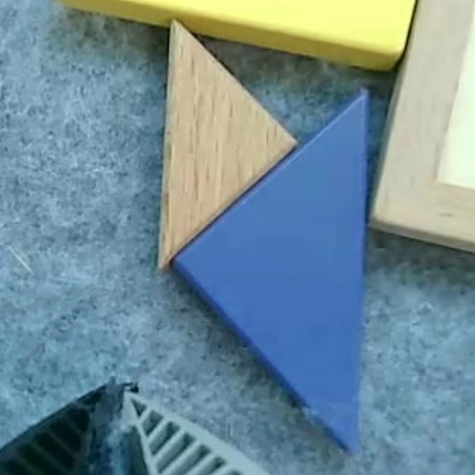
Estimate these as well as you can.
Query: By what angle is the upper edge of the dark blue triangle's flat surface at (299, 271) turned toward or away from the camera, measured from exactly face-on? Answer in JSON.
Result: {"direction": "away", "degrees": 7}
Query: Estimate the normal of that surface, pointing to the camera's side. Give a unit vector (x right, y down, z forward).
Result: x=0.04, y=-0.18, z=-0.98
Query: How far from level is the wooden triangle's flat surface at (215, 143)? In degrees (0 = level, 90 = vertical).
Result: 1 degree
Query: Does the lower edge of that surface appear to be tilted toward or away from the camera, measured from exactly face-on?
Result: toward
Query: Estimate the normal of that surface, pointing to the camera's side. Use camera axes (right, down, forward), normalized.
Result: x=0.02, y=-0.17, z=-0.98
